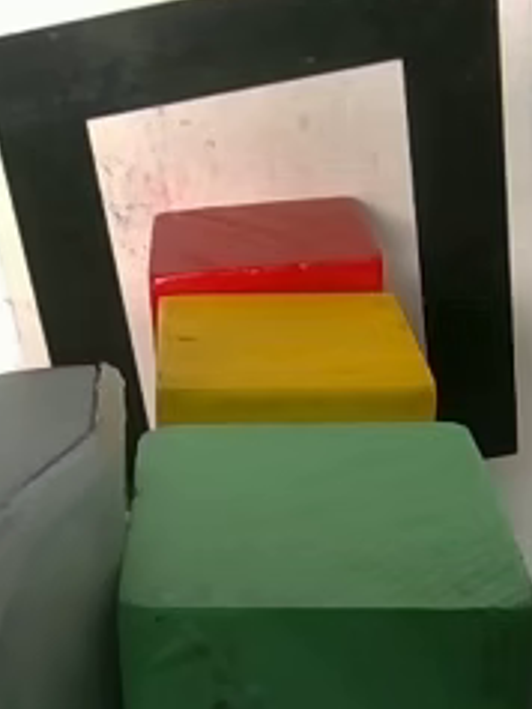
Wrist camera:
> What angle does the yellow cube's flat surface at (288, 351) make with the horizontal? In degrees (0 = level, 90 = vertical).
87 degrees
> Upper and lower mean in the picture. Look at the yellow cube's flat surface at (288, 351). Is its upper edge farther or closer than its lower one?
farther
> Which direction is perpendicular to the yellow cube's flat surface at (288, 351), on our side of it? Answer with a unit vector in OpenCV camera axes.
[-0.01, -0.90, -0.43]
